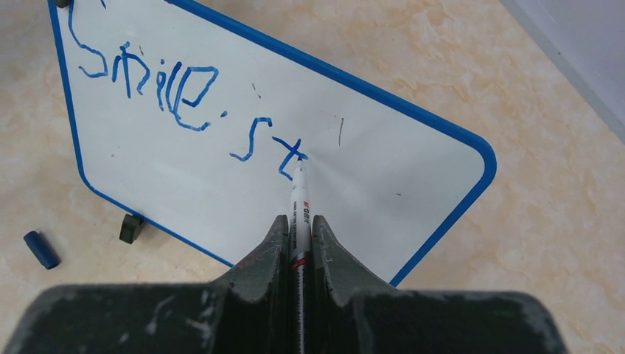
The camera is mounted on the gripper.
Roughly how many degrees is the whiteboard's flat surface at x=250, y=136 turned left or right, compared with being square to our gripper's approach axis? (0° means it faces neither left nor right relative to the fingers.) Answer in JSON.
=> {"direction": "left", "degrees": 19}
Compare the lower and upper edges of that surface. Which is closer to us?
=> The upper edge.
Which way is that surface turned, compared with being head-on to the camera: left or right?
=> Left.
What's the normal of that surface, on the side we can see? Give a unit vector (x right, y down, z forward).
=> (-0.31, 0.51, -0.80)
